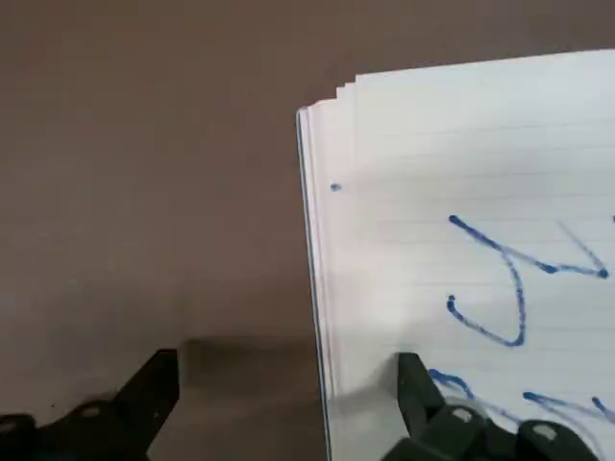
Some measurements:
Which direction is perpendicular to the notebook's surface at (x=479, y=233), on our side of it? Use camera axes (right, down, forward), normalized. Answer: [-0.12, 0.03, -0.99]
